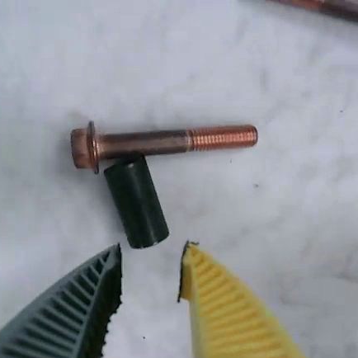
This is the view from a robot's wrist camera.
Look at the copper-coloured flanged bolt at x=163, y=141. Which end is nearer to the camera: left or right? The left end.
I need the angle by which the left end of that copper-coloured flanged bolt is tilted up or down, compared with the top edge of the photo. 4 degrees down.
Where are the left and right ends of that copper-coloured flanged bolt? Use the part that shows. x=71, y=148 and x=257, y=134
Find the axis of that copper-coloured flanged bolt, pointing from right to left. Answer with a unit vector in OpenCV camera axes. x=-0.98, y=0.08, z=-0.20
